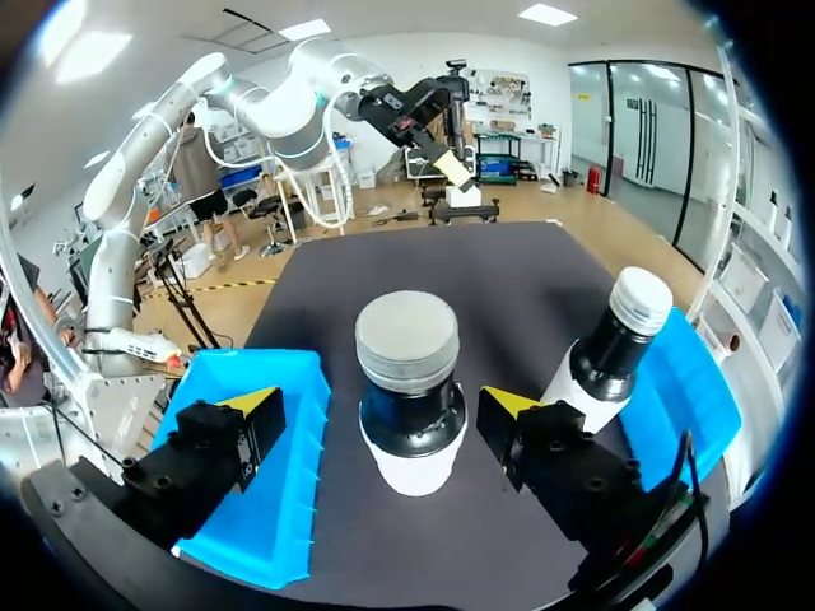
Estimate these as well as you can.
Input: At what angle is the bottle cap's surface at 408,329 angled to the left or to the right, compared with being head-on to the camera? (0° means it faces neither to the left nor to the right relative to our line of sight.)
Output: Left by 4 deg
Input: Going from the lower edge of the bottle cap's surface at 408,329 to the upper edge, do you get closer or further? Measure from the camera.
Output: Further
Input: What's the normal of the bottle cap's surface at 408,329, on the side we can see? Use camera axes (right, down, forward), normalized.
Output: [-0.06, -0.73, -0.68]
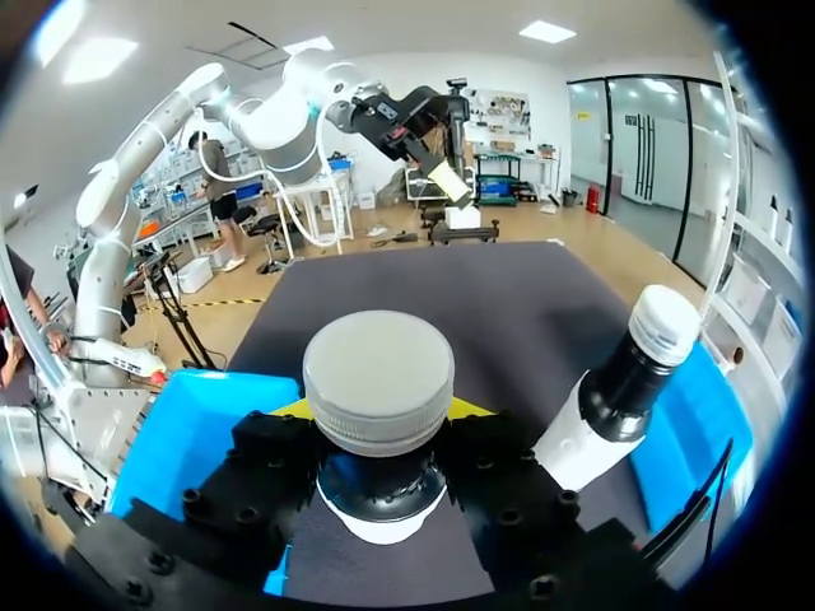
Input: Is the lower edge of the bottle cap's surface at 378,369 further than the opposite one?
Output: No
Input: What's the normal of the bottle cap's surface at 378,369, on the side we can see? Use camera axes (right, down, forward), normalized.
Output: [0.05, -0.74, -0.67]
